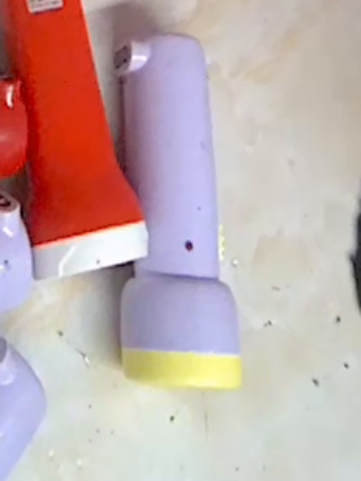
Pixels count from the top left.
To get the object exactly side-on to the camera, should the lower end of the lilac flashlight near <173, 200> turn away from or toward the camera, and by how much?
turn it away from the camera by 7°
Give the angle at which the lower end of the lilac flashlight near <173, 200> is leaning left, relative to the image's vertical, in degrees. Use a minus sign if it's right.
-4
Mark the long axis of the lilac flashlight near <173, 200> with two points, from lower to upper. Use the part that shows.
<187, 387> and <161, 35>
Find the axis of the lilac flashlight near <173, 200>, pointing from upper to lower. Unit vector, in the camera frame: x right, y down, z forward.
(0.03, 1.00, -0.09)
